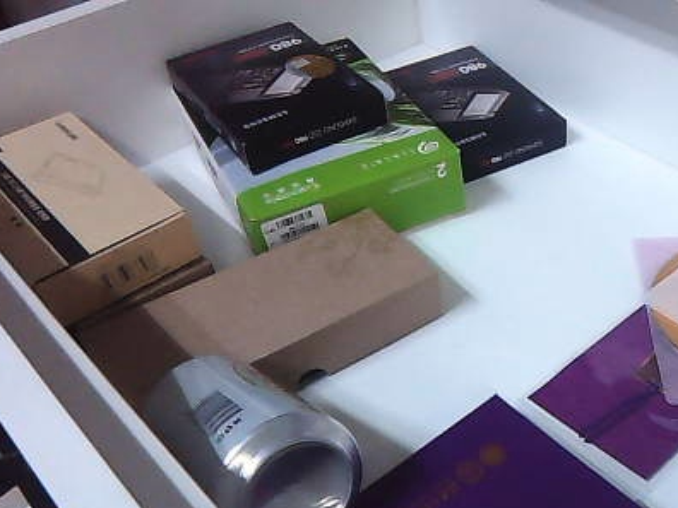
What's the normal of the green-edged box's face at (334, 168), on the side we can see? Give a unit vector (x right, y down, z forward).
x=-0.16, y=-0.74, z=-0.65
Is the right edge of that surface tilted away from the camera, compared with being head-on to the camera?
no
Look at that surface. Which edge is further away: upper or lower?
upper
